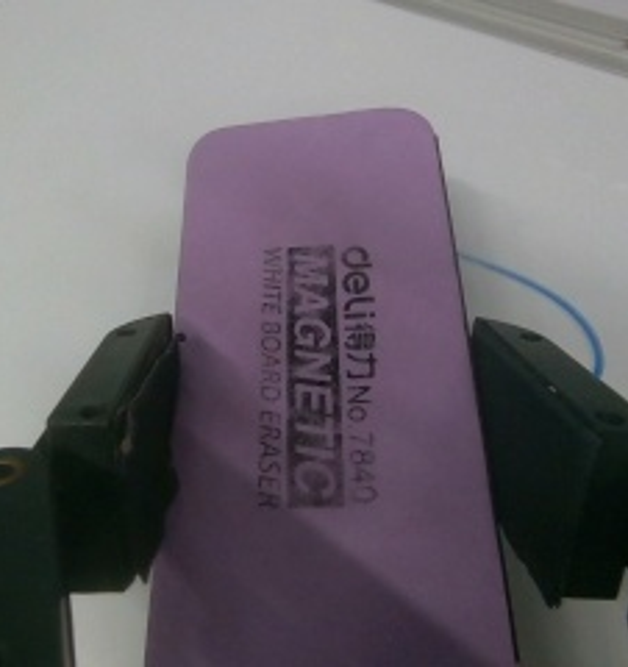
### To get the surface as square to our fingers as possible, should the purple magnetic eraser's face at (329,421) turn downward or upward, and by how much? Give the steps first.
Normal (right, down, forward): x=-0.08, y=-0.40, z=-0.91
Fingers: x=-0.09, y=-0.29, z=0.95
Result: Turn it down by 41°.

